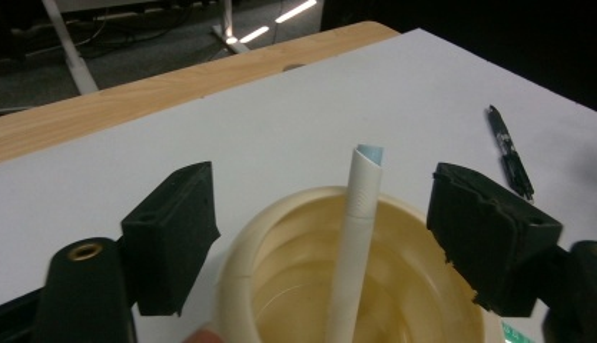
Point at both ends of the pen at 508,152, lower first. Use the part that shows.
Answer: 526,201 and 490,105
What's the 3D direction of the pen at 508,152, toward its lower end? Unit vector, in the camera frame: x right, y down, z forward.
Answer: x=-0.20, y=0.71, z=-0.68
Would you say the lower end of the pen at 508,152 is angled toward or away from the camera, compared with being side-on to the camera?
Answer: toward
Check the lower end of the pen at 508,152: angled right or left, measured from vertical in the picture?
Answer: right
